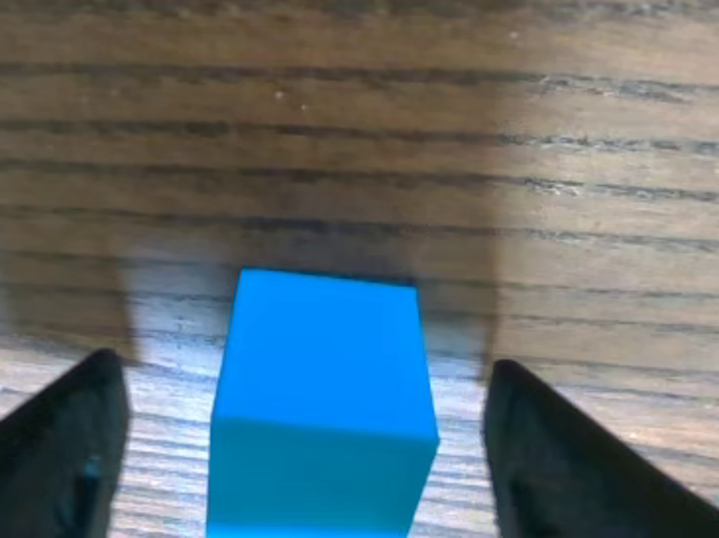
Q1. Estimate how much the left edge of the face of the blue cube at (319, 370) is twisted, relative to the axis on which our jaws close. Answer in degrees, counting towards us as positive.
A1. 6

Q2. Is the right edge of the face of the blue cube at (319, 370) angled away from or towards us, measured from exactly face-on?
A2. Away

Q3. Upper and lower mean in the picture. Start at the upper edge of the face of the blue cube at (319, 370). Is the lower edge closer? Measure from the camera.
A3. Yep

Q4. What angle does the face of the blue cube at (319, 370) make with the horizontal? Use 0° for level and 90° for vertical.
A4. 86°

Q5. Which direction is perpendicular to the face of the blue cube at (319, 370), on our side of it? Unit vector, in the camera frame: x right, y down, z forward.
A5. [0.18, -0.74, -0.65]

